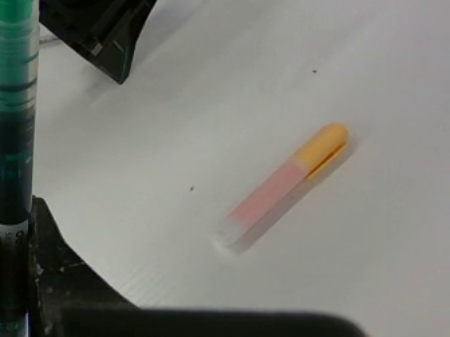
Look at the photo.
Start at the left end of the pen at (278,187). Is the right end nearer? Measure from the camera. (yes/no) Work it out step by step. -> Ends: right (345,128); left (215,241)
Axis, left to right (right, down, forward): [0.72, -0.67, 0.18]
Result: No.
